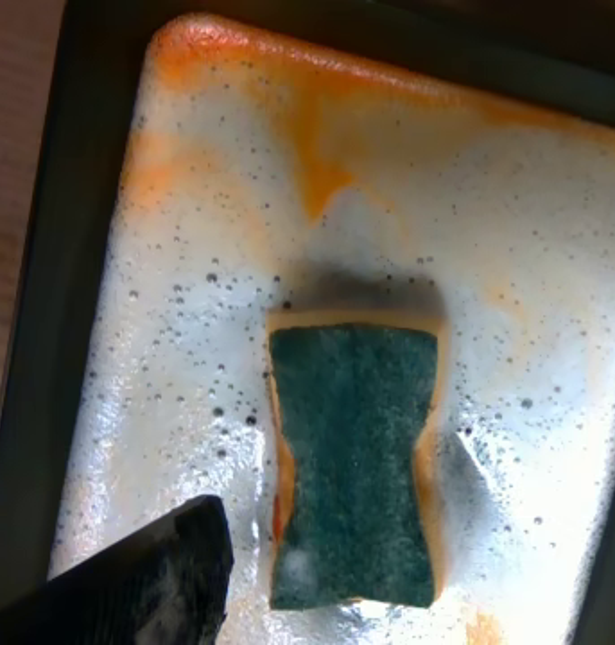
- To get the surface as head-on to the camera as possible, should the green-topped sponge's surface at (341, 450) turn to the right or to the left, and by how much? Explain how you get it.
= Normal (right, down, forward): x=-0.16, y=0.10, z=-0.98
Result: Turn it 6 degrees right.
